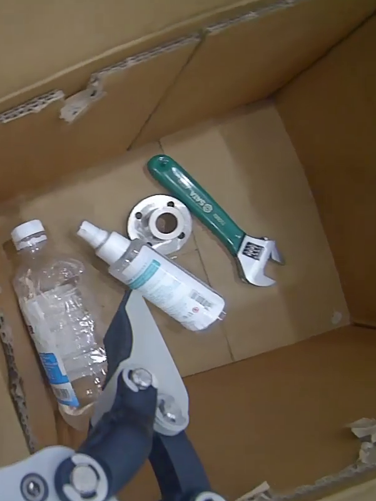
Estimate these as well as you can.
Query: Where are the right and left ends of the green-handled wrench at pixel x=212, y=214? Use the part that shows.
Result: x=277, y=281 and x=152, y=157
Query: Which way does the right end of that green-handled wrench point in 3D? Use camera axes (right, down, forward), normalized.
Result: [0.63, 0.73, 0.26]
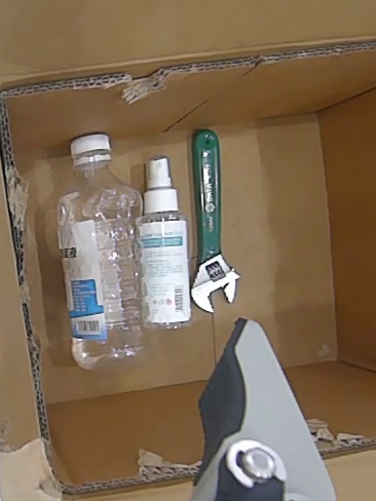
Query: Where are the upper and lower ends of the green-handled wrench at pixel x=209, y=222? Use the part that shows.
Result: x=202, y=129 and x=214, y=311
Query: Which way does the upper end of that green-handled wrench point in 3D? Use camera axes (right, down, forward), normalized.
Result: [-0.08, -0.99, -0.07]
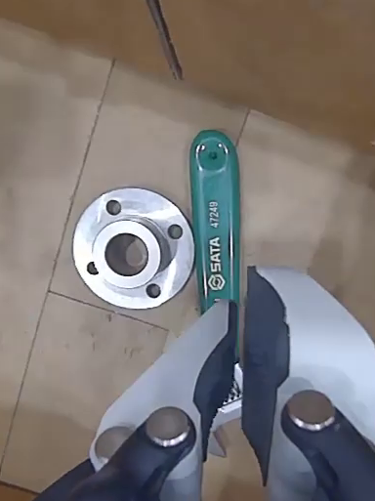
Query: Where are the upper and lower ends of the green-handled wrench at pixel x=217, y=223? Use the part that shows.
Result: x=214, y=130 and x=220, y=311
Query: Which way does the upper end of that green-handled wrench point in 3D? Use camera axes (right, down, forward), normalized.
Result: [-0.04, -0.99, -0.11]
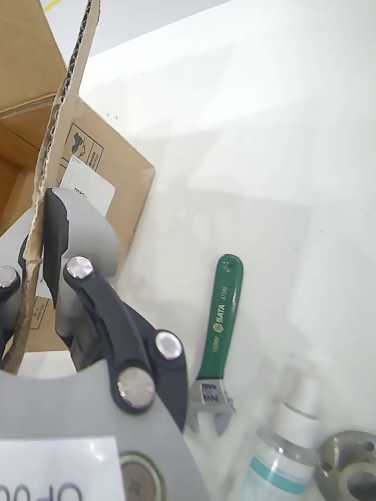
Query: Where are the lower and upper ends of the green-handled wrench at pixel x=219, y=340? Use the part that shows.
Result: x=201, y=436 and x=231, y=254
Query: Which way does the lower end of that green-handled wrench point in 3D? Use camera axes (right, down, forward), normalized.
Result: [-0.16, 0.98, -0.13]
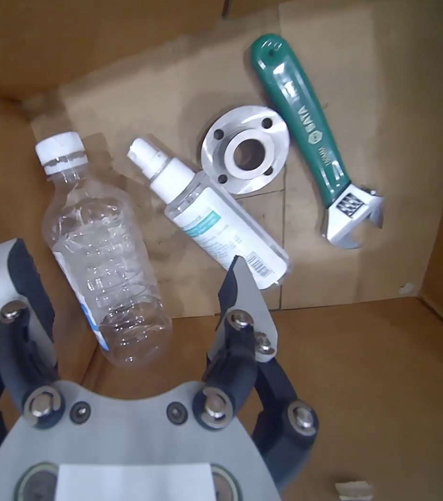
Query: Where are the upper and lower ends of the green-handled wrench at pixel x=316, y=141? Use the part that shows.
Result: x=259, y=37 and x=363, y=246
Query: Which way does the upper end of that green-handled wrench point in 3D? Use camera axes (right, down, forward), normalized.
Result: [-0.49, -0.73, -0.47]
